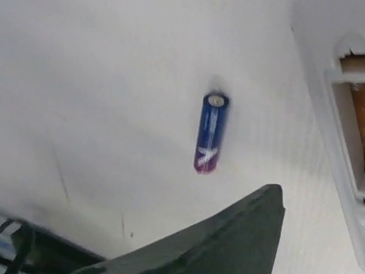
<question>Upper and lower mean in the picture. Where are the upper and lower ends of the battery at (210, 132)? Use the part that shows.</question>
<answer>(217, 92) and (203, 174)</answer>
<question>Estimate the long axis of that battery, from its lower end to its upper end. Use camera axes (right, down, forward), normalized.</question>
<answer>x=0.09, y=-0.75, z=-0.66</answer>
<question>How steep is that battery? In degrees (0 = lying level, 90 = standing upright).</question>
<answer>5°</answer>
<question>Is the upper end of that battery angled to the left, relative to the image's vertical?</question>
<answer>No</answer>
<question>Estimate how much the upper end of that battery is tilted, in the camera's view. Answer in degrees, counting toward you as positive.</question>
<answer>41</answer>
